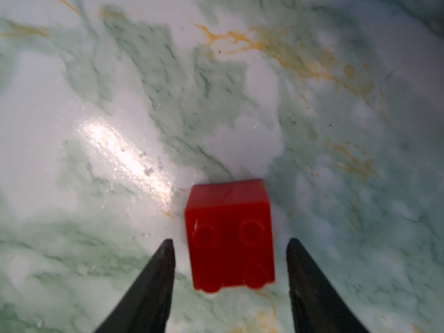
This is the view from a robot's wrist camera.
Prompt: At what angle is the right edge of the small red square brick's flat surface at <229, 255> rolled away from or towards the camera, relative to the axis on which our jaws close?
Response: 2° away.

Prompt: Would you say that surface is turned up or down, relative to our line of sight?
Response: Down.

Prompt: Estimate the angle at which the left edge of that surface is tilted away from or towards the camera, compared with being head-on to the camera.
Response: 3° towards.

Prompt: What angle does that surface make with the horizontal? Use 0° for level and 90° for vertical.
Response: 3°.

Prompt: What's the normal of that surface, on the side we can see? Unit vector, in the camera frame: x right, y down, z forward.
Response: (0.02, 0.28, -0.96)

